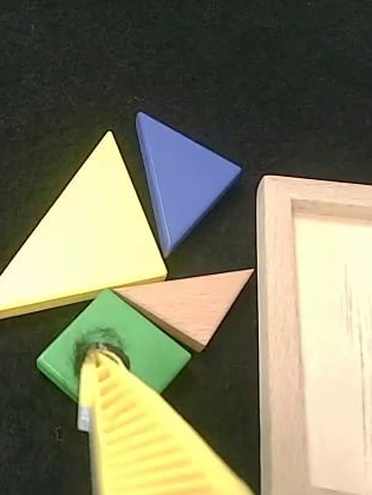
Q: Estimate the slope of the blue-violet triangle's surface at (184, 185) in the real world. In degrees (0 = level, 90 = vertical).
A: 3 deg
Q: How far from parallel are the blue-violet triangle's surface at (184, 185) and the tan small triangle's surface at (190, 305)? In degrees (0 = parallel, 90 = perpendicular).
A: 6 deg
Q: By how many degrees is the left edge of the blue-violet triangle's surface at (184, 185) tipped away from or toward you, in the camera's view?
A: 15 deg toward
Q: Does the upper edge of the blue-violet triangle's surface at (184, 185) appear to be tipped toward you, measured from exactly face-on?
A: no
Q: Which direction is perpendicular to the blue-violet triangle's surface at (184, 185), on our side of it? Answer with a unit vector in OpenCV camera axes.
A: [0.23, -0.45, -0.86]
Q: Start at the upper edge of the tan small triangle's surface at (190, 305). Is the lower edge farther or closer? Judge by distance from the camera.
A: closer
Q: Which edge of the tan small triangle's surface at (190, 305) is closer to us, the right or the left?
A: left
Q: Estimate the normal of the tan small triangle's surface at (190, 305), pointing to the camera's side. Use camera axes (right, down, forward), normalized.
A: [0.31, -0.50, -0.81]
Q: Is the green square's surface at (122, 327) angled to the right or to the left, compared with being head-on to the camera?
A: right
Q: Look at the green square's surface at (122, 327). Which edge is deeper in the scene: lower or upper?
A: upper
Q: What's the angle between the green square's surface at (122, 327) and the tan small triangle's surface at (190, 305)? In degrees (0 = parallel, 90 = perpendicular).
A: 5 deg
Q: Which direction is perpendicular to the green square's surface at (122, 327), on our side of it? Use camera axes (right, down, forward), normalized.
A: [0.27, -0.45, -0.85]
